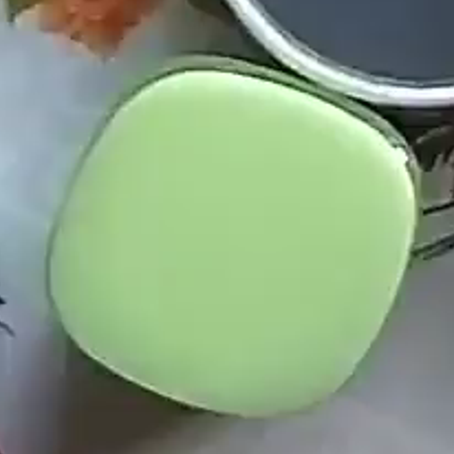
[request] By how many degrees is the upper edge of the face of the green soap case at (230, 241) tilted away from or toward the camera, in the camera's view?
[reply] 4 degrees toward
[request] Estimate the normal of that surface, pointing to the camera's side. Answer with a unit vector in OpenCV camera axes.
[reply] x=-0.03, y=0.06, z=-1.00
